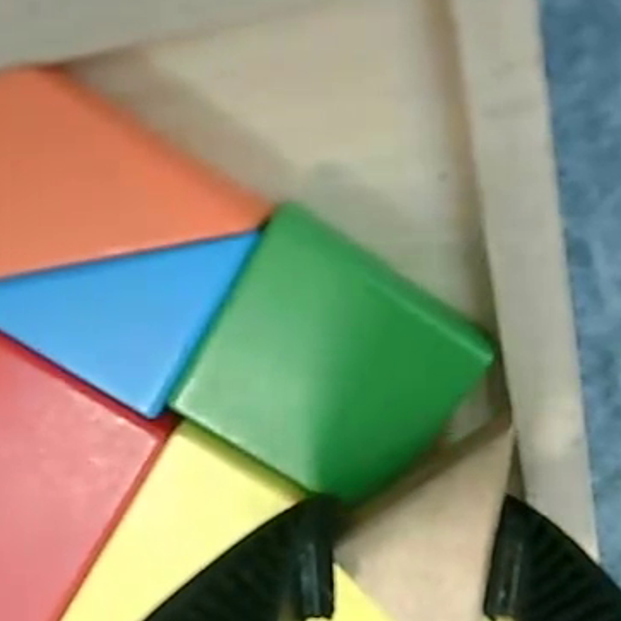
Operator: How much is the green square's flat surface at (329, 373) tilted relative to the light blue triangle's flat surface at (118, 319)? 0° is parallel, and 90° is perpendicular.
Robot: 2°
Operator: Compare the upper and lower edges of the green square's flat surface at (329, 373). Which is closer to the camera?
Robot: upper
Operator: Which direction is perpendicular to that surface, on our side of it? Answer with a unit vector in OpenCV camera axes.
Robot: x=-0.19, y=0.36, z=-0.91
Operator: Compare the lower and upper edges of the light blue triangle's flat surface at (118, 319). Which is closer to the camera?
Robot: upper
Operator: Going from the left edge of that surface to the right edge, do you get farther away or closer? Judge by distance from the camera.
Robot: closer
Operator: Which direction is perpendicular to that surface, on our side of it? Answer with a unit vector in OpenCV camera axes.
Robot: x=-0.21, y=0.35, z=-0.91
